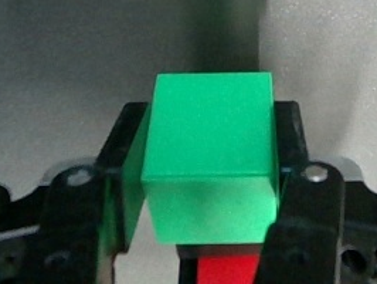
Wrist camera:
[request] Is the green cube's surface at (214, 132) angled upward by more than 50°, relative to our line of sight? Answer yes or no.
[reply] No
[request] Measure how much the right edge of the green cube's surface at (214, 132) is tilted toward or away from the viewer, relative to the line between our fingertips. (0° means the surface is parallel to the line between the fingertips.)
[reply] 0°
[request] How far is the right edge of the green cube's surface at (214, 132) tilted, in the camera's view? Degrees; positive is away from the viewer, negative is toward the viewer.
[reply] -4
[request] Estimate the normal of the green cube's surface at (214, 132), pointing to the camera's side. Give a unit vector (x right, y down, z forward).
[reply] [-0.09, -0.63, -0.77]
